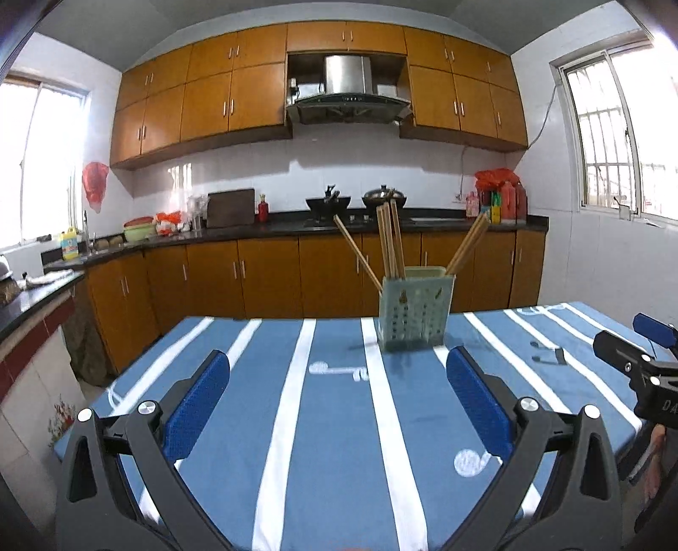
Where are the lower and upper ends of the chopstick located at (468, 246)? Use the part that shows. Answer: (448, 276) and (486, 215)
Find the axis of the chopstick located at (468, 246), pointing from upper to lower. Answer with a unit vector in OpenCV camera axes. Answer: (-0.38, 0.78, 0.49)
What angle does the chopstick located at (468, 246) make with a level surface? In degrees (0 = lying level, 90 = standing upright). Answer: 61 degrees
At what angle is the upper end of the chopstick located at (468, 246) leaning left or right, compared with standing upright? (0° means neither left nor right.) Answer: 29 degrees right
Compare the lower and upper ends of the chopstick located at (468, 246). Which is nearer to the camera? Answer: the upper end
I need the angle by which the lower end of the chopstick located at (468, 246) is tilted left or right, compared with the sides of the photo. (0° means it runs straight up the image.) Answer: 32 degrees left
